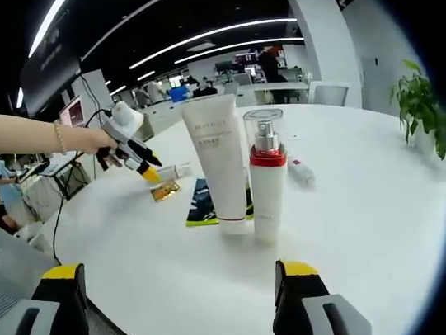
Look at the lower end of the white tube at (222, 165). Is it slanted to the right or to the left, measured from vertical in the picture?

Right.

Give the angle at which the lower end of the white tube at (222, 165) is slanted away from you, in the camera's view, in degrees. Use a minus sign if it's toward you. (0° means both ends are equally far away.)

29

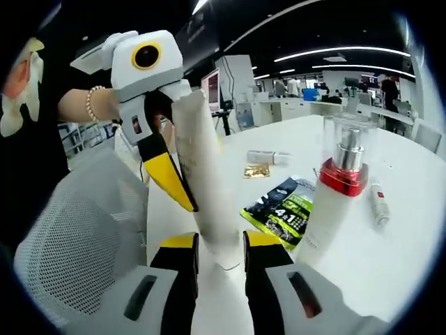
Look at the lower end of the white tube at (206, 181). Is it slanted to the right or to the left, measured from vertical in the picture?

Right.

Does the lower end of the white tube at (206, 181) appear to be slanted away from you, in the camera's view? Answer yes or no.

Yes.

